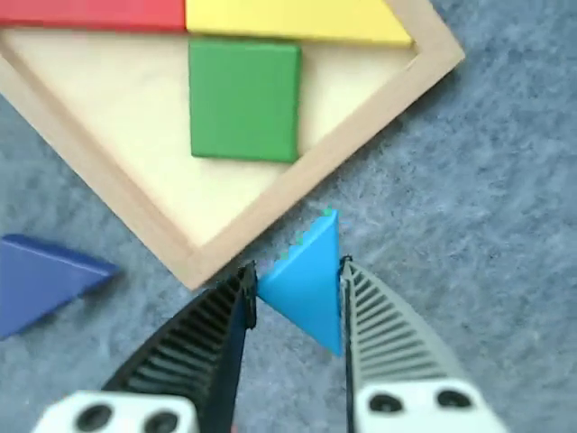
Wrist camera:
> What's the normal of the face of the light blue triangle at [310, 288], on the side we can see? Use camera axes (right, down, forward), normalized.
(-0.06, 0.30, -0.95)
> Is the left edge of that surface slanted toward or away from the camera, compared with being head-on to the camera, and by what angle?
1° away.
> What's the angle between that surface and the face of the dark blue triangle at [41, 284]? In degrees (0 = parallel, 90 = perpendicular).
8°.
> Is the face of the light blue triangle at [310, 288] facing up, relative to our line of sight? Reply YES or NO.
NO
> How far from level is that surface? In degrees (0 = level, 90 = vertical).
5°.
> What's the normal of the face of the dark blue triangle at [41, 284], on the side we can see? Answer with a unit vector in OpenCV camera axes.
(-0.17, 0.22, -0.96)
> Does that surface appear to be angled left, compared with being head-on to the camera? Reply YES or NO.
YES
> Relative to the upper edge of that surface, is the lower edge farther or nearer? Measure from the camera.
Farther.
